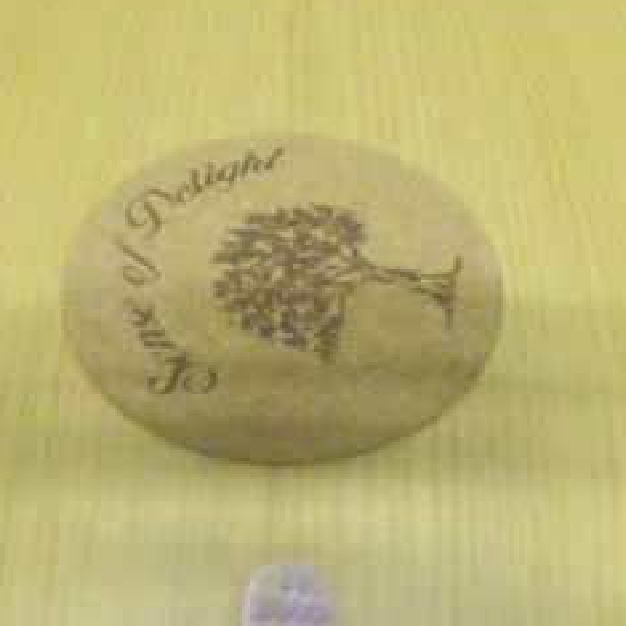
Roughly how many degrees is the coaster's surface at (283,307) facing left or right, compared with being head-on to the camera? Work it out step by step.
Normal (right, down, forward): (0.06, -0.55, -0.83)
Result: right by 2°

